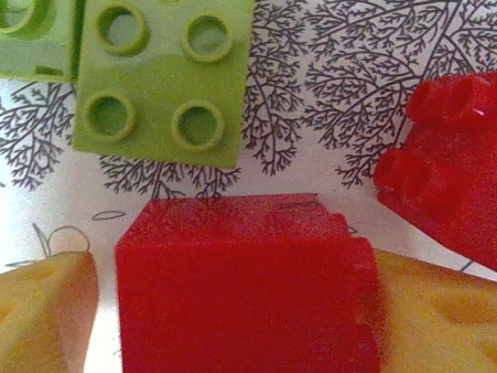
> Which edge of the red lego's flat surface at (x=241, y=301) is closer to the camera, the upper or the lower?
Upper
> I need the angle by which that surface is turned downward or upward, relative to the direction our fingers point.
24 degrees up
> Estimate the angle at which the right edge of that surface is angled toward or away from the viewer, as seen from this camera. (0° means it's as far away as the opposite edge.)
2 degrees away
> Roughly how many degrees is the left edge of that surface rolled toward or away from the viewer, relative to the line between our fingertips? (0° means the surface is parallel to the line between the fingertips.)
1 degree away
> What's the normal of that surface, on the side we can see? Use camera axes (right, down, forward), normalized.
(0.06, 0.19, -0.98)
